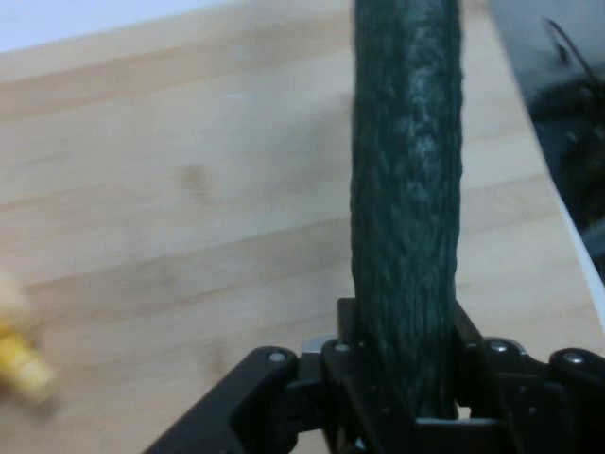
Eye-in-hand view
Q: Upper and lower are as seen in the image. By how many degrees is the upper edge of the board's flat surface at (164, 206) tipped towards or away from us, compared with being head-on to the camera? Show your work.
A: Normal (right, down, forward): (0.00, -0.23, -0.97)
Result: 15° away
